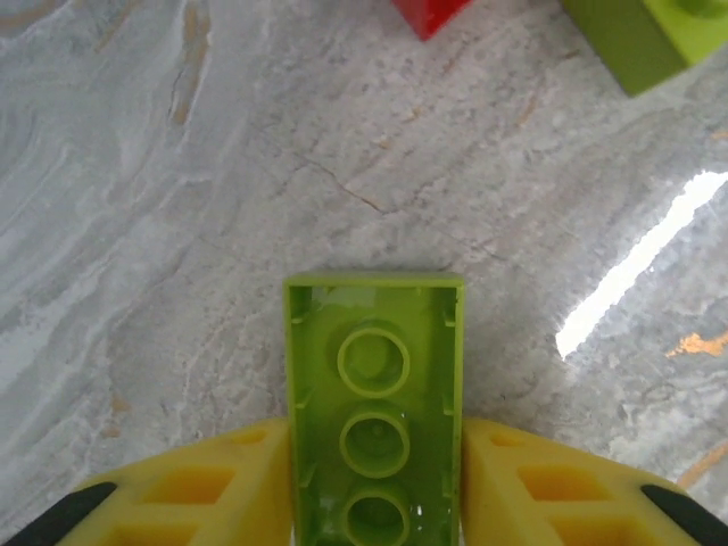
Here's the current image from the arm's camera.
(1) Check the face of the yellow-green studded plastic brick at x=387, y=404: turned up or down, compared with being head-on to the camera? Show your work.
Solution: Normal (right, down, forward): (-0.15, 0.14, -0.98)
Result: Down
